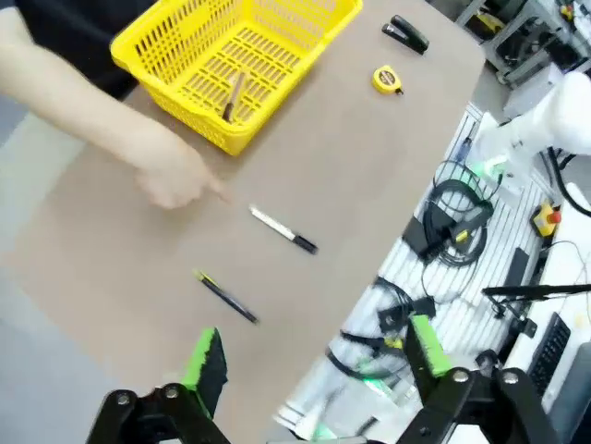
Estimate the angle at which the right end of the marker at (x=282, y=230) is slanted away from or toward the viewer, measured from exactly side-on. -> 1° away from the viewer
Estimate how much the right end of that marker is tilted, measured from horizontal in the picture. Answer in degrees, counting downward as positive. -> 32
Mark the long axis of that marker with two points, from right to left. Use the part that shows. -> (x=316, y=251) and (x=248, y=208)
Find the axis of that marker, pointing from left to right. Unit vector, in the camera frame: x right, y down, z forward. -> [0.84, 0.54, 0.03]
